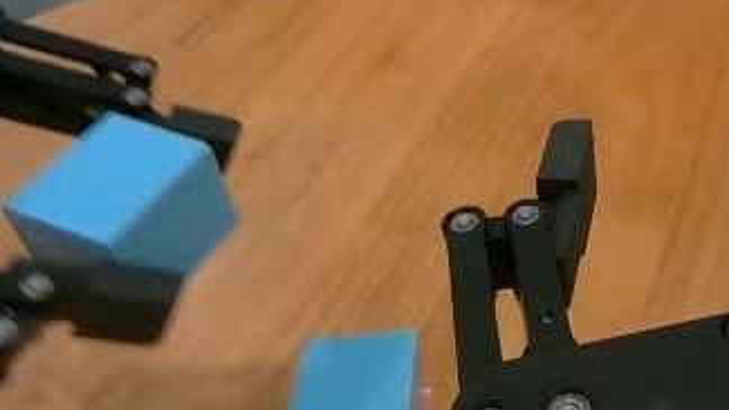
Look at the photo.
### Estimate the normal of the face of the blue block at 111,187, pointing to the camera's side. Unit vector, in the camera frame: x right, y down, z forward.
[-0.20, -0.59, -0.78]

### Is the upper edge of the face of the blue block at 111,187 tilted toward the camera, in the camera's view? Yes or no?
no

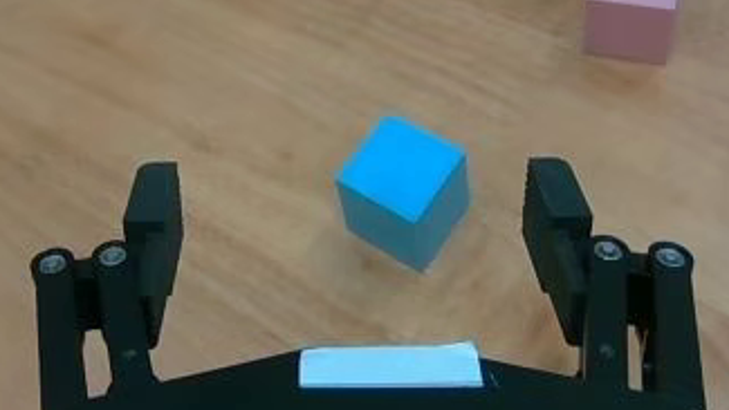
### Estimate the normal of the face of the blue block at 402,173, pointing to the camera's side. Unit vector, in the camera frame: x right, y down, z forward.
[-0.13, -0.51, -0.85]

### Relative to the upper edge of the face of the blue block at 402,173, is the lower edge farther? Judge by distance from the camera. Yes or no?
no

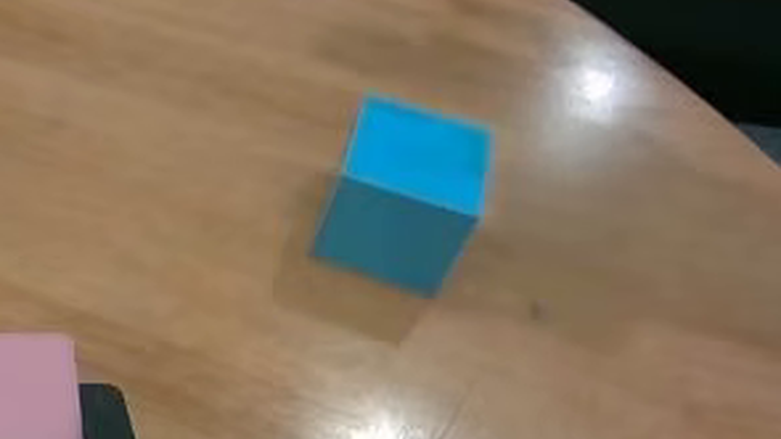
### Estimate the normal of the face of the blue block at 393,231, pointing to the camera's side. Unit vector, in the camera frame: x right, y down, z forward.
[-0.15, 0.72, -0.68]

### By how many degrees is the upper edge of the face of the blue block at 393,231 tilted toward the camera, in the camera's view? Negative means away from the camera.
47

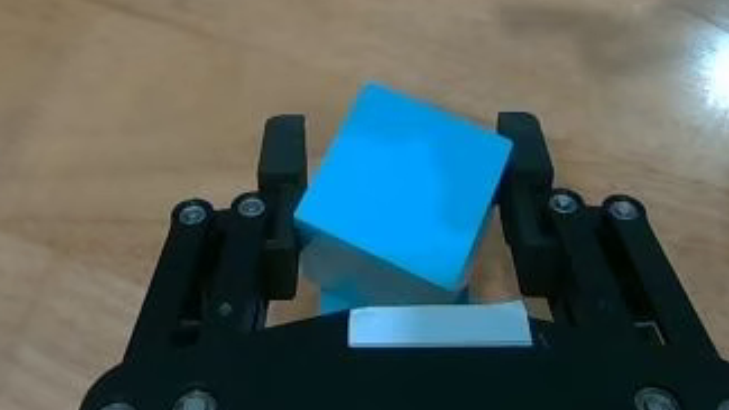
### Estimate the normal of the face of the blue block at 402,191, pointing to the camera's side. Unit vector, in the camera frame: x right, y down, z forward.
[0.02, -0.36, -0.93]

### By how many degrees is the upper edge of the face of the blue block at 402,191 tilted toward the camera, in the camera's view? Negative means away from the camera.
-22

